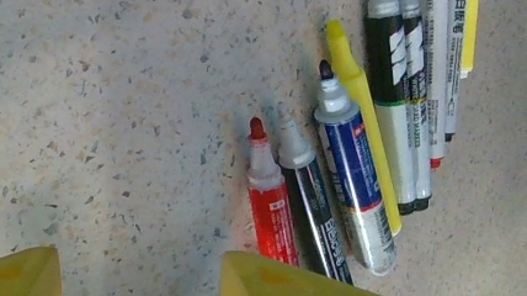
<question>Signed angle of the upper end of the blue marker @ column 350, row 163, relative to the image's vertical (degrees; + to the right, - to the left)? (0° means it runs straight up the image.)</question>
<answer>-14</answer>
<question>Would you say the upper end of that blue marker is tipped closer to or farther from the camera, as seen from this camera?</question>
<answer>closer</answer>
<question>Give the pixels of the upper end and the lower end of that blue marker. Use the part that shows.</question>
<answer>column 323, row 60 and column 379, row 275</answer>
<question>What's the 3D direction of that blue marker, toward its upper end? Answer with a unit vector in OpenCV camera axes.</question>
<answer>(-0.26, -0.83, -0.49)</answer>
